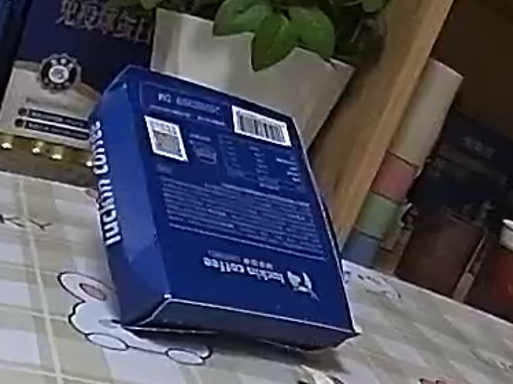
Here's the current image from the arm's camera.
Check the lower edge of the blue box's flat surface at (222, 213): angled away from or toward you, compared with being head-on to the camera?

Toward

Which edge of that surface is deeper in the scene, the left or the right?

Right

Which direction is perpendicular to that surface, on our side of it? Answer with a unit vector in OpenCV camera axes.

[0.57, -0.58, -0.58]

